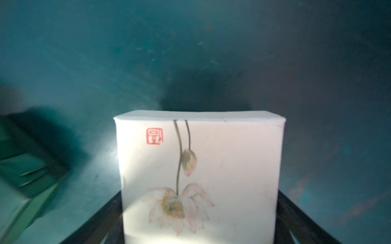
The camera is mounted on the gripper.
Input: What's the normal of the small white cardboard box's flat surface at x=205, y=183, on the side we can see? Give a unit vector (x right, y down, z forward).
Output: (0.00, 0.13, -0.99)
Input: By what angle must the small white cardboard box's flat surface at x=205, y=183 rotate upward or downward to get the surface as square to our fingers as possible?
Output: Turn it down by 21°.
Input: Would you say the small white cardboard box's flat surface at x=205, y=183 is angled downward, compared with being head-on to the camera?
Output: Yep.
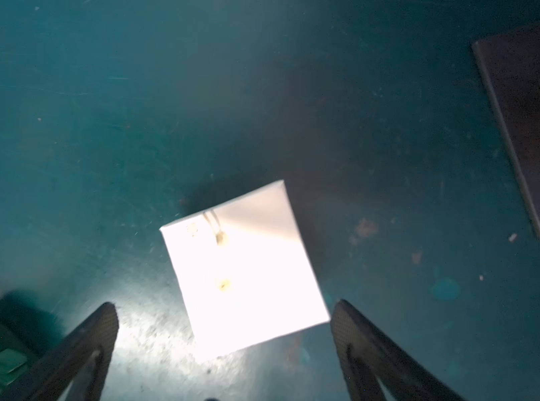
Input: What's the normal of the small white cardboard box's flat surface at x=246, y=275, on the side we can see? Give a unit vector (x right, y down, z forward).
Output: (0.13, 0.00, -0.99)
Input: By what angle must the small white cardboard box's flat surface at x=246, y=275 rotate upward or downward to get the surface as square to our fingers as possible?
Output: Turn it down by 28°.
